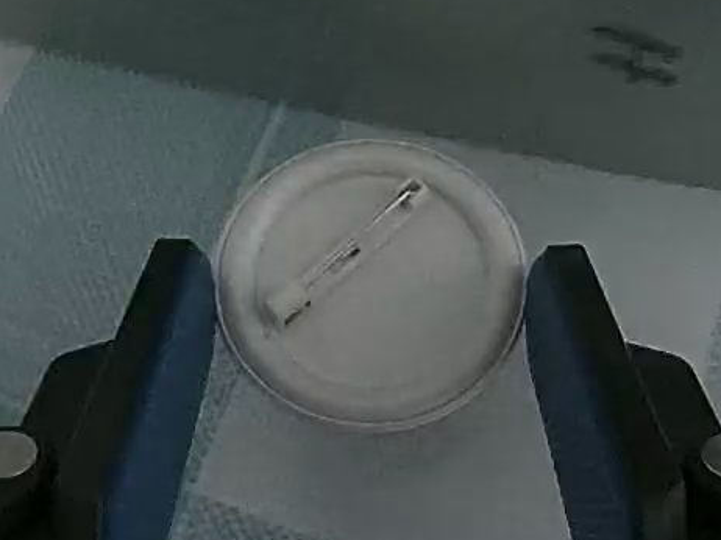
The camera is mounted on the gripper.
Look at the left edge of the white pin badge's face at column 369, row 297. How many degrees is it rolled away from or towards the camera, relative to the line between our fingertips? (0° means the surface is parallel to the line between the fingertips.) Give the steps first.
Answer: Normal (right, down, forward): [0.00, -0.32, -0.95]
Line between the fingertips: [1.00, 0.00, -0.01]
Result: 0°
